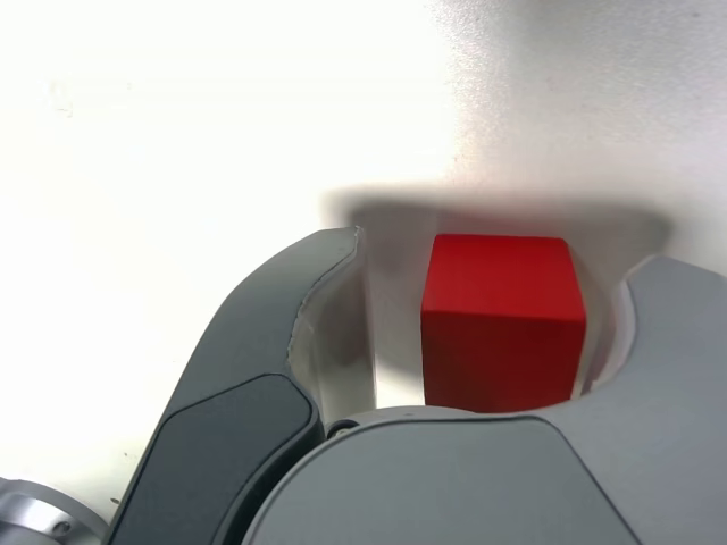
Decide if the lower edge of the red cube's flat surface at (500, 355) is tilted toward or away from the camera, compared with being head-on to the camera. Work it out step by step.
Normal (right, down, forward): (-0.21, 0.46, -0.86)
Result: Away from the camera.
